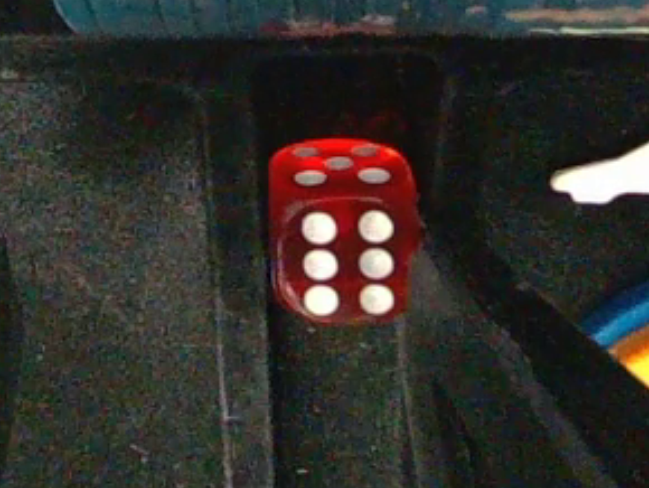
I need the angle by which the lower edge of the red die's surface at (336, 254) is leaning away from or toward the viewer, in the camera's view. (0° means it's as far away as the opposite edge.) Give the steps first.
Normal (right, down, forward): x=-0.04, y=0.49, z=-0.87
Result: 30° away
